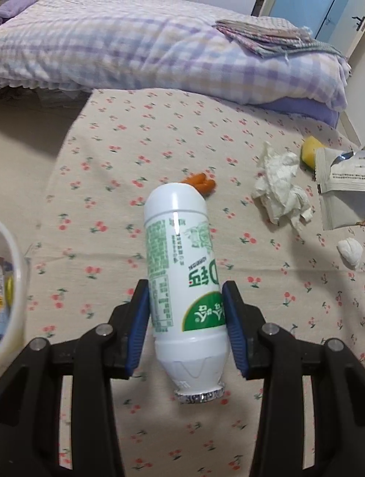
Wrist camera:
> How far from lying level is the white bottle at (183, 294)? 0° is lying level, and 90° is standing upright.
5 degrees
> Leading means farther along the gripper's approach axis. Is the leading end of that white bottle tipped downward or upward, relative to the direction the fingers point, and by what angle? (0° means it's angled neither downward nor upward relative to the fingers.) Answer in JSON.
{"direction": "up", "degrees": 53}
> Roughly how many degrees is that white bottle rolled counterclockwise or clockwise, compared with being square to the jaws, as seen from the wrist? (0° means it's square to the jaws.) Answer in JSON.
{"direction": "CCW", "degrees": 9}
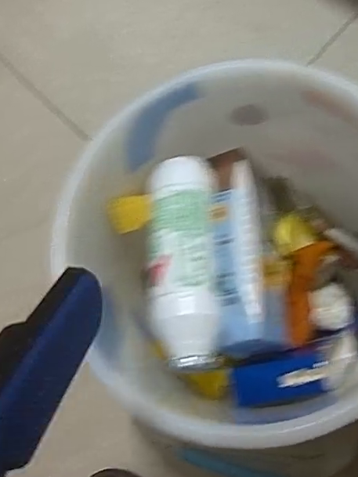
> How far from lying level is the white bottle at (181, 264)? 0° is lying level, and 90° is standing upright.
5 degrees
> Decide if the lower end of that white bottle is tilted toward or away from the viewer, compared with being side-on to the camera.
toward
